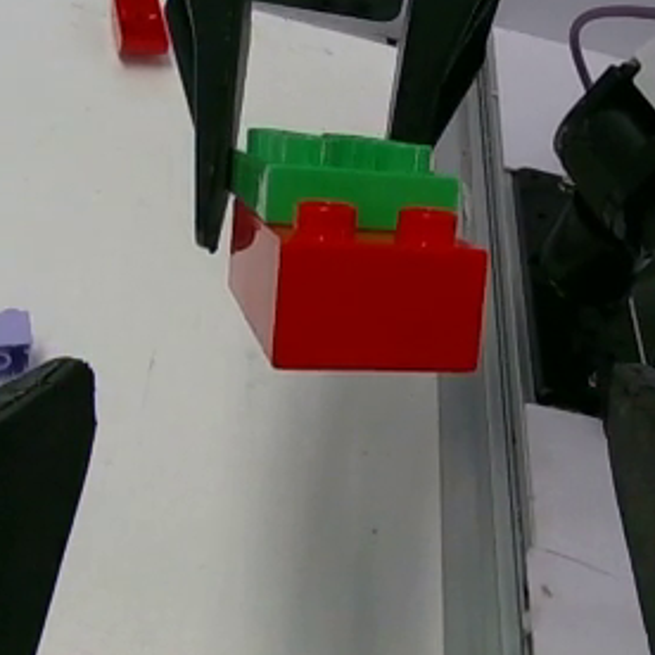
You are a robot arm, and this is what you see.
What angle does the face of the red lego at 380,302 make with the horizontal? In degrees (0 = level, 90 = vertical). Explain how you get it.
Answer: Normal (right, down, forward): [0.21, 0.15, -0.97]
Up: [0.24, -0.61, -0.76]
Result: 46 degrees
